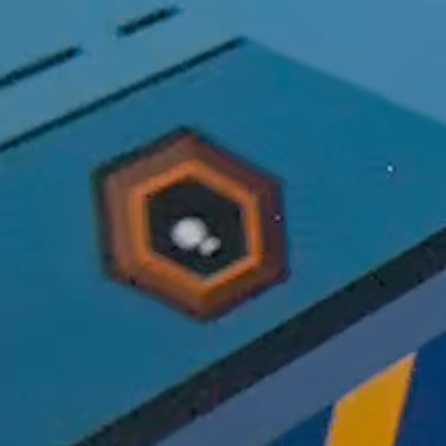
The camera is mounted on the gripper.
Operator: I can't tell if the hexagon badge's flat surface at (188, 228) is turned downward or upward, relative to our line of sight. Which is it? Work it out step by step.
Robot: Normal (right, down, forward): [0.59, 0.23, -0.78]
Result: Downward.
